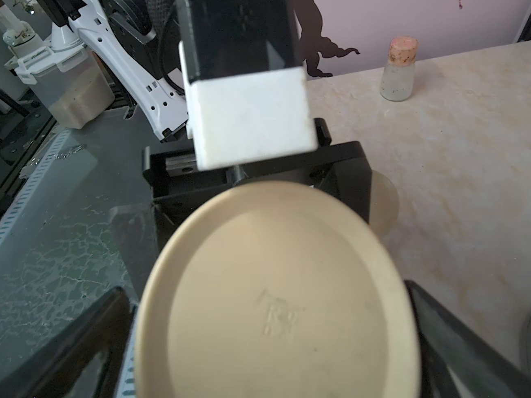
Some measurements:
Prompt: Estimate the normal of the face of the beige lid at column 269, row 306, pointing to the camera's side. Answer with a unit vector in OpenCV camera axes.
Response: x=0.05, y=-0.20, z=-0.98

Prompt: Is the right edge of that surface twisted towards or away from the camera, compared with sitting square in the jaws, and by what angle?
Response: 3° away

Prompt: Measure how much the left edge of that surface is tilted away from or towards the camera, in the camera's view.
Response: 4° towards

